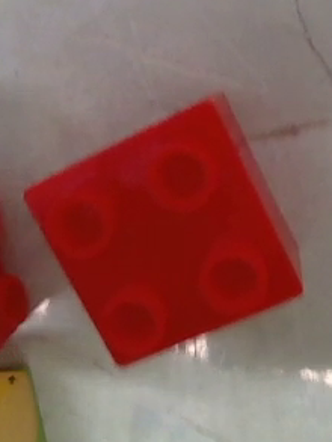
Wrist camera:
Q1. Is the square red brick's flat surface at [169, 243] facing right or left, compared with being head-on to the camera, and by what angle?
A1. left by 8°

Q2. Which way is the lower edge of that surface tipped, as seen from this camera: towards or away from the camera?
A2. away

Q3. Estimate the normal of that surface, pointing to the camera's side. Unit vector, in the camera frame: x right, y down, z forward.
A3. [-0.14, 0.22, -0.96]

